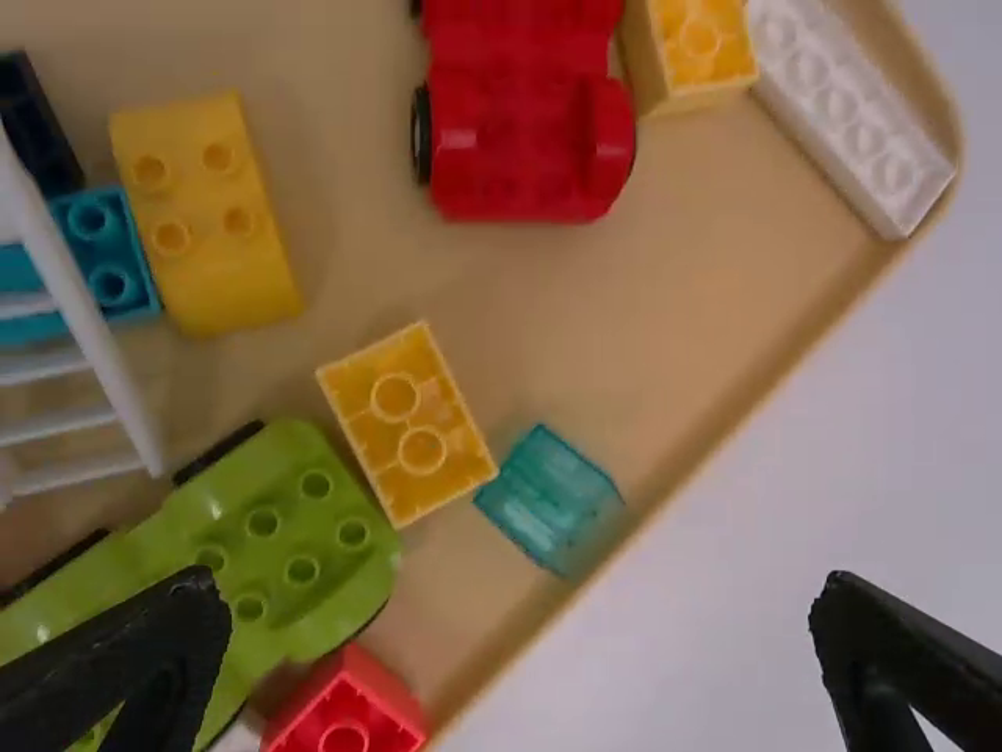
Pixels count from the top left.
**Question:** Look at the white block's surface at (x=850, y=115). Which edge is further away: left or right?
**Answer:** right

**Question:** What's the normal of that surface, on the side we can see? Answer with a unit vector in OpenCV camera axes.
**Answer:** [0.20, 0.03, -0.98]

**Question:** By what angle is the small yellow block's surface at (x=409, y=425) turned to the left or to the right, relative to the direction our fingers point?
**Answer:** 11 deg right

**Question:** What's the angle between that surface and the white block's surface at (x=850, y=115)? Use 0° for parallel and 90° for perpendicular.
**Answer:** 5 deg

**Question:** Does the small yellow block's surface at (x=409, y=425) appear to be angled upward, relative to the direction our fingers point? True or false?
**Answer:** true

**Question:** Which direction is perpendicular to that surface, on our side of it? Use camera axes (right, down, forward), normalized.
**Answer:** [0.14, -0.04, -0.99]

